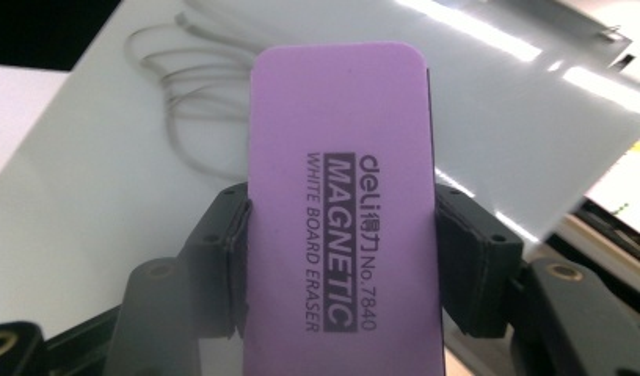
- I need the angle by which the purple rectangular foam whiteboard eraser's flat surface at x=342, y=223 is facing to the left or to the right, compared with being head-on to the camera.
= left by 1°
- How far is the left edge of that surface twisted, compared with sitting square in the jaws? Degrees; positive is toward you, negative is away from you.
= -8
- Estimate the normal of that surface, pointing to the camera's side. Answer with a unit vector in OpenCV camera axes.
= (-0.09, -0.11, -0.99)
